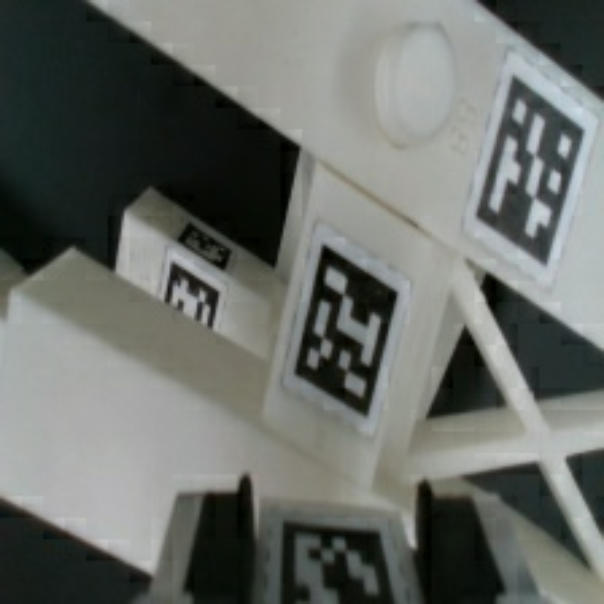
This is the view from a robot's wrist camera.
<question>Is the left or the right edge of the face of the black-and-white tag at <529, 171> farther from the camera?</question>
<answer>right</answer>
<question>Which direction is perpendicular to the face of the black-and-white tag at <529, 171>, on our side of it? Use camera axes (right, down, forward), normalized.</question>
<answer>(0.07, 0.26, -0.96)</answer>
